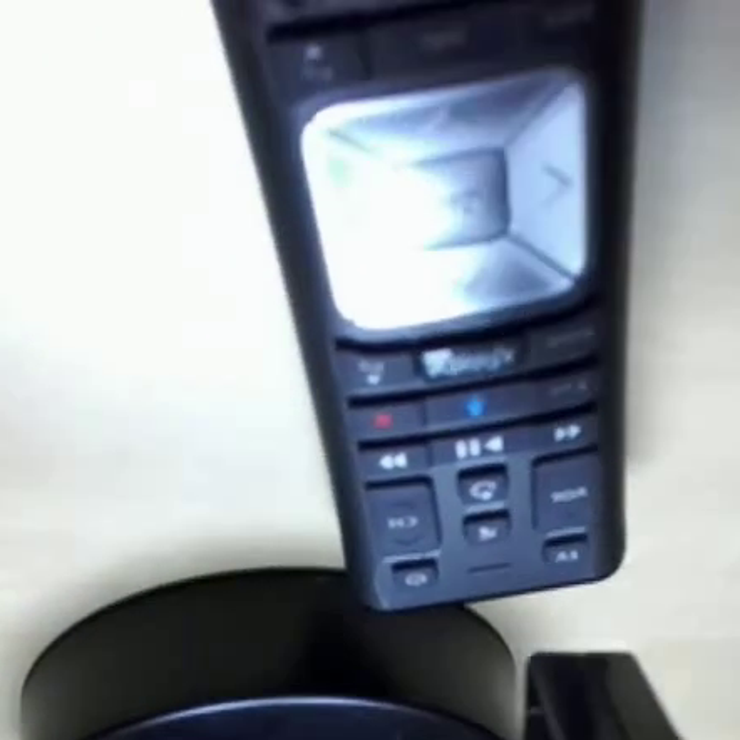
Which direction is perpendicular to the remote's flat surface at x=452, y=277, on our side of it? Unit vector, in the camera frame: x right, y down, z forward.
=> (0.10, 0.71, -0.70)
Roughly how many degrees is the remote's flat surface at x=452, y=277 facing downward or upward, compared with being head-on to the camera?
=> 42° down
